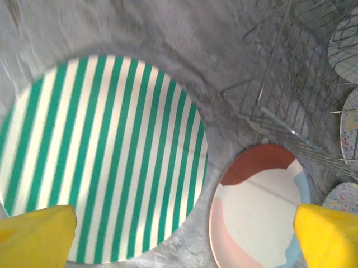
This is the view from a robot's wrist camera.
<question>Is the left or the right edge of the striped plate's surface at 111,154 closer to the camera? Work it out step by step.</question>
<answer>Normal (right, down, forward): x=0.46, y=-0.03, z=-0.89
Result: Left</answer>
